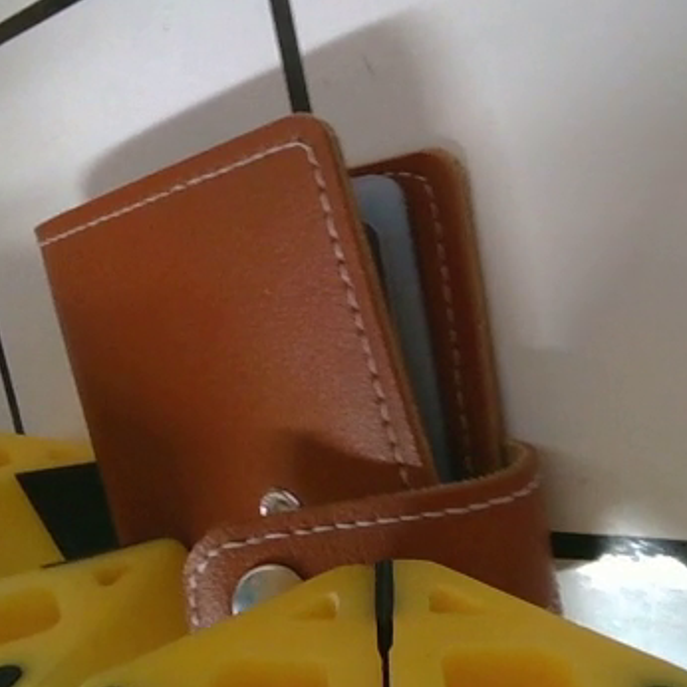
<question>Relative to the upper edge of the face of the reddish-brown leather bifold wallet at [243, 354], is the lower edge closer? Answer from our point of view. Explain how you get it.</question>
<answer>Normal (right, down, forward): (-0.60, 0.25, -0.76)
Result: No.</answer>
